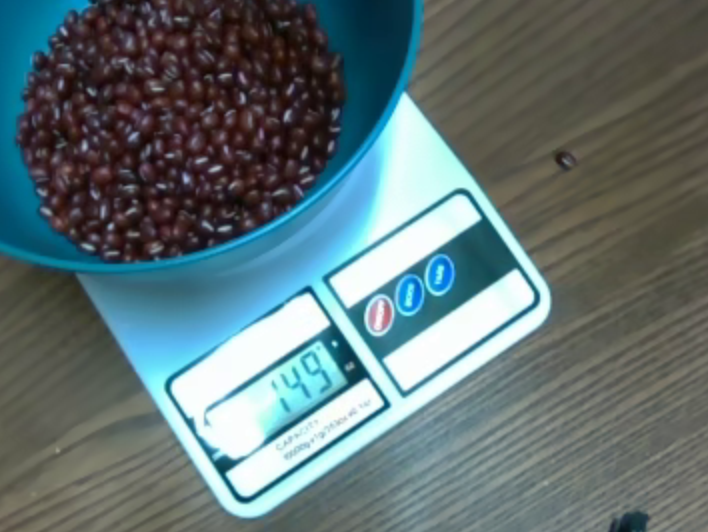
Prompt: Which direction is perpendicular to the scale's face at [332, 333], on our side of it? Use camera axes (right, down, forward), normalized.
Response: [0.11, -0.22, -0.97]

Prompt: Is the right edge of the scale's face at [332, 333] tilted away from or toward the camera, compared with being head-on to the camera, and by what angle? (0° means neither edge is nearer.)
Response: 4° away

